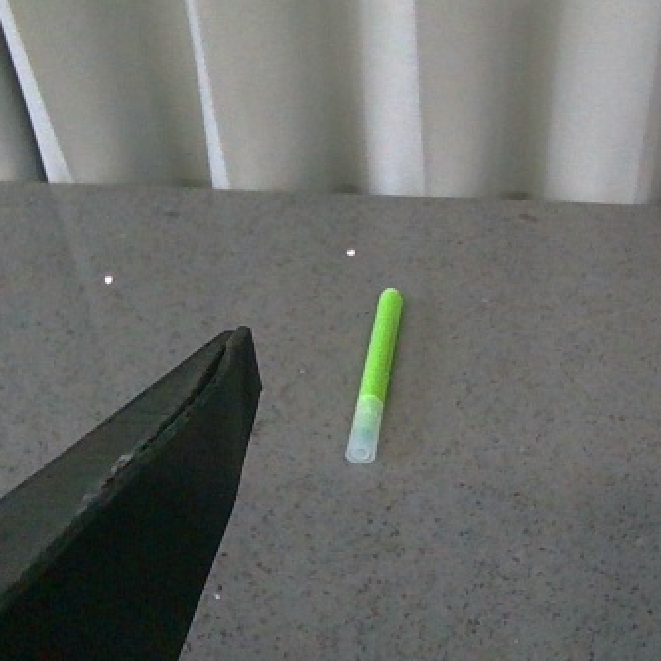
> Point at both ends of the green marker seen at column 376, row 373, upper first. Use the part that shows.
column 393, row 288 and column 359, row 462
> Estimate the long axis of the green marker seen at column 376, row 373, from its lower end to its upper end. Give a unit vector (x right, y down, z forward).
x=0.18, y=-0.70, z=0.69
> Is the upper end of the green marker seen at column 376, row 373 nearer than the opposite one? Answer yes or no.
No.
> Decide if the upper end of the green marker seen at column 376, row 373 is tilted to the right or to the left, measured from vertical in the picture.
Right.
